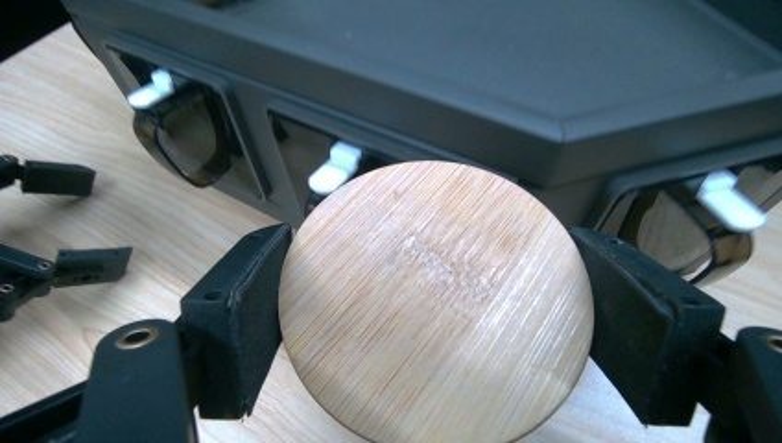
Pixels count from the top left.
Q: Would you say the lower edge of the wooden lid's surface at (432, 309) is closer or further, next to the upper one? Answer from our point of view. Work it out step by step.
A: Normal (right, down, forward): (-0.03, -0.39, -0.92)
Result: Closer.
